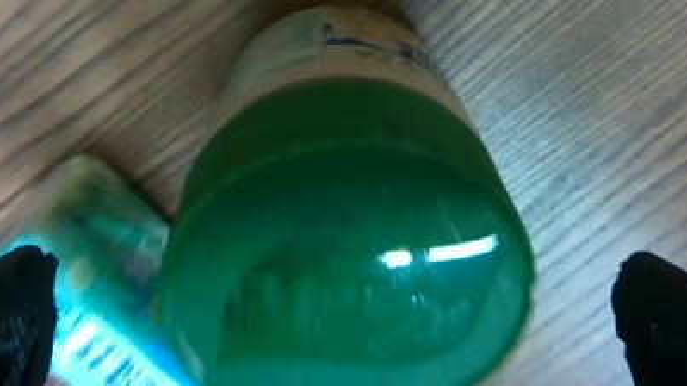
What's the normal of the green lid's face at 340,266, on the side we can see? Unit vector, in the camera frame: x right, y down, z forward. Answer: (0.04, 0.52, -0.86)
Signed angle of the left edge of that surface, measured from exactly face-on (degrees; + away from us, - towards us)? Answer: -3
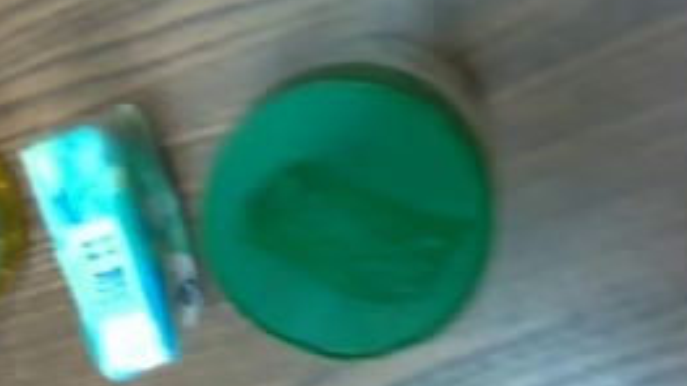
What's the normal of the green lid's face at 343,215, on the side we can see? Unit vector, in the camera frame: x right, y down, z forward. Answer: (-0.13, 0.26, -0.96)
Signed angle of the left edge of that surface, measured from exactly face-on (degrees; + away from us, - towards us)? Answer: 8
